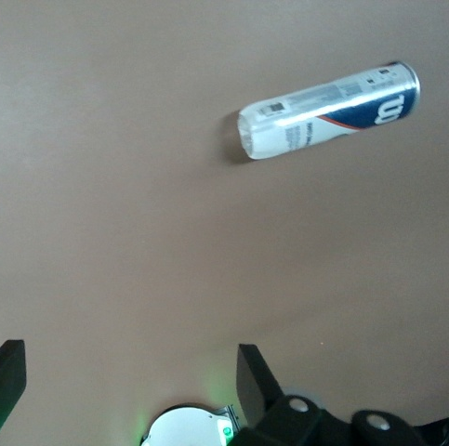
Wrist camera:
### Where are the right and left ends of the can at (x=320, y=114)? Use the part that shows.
(x=419, y=82) and (x=240, y=139)

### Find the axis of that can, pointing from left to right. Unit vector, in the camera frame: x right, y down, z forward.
(0.95, -0.30, 0.13)

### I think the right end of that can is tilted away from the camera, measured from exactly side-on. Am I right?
yes

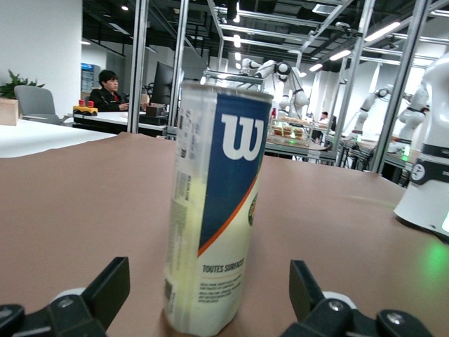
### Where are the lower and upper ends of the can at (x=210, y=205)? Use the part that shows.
(x=198, y=336) and (x=220, y=86)

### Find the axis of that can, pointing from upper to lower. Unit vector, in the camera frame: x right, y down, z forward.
(-0.10, 0.98, 0.19)

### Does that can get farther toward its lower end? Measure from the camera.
yes

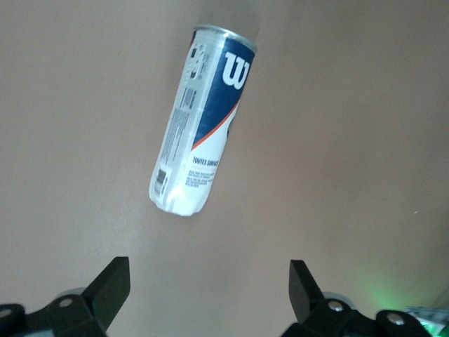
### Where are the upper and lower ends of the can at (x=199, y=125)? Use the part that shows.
(x=229, y=30) and (x=173, y=213)

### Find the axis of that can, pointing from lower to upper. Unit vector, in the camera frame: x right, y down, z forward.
(0.31, -0.93, -0.21)

